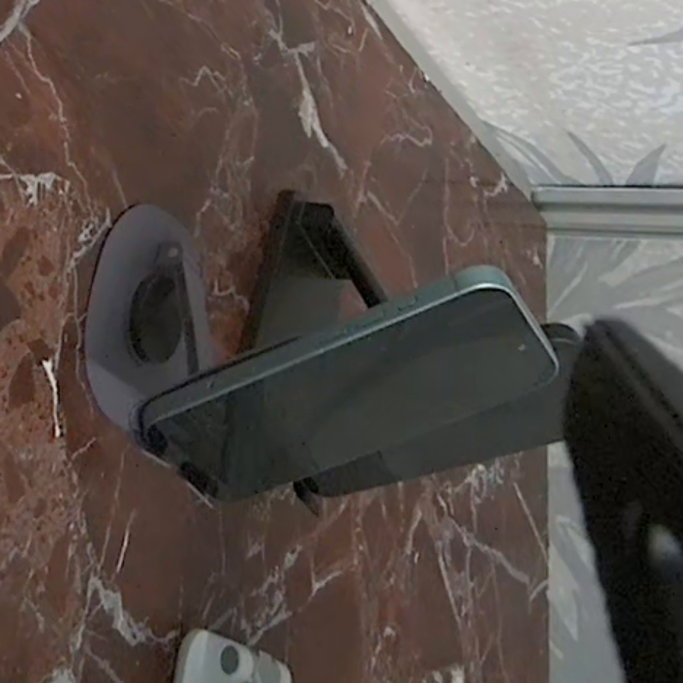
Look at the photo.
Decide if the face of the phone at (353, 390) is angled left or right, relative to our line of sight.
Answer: right
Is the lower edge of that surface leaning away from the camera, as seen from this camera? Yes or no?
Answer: yes
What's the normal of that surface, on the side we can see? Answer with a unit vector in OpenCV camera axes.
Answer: [0.19, 0.84, -0.51]
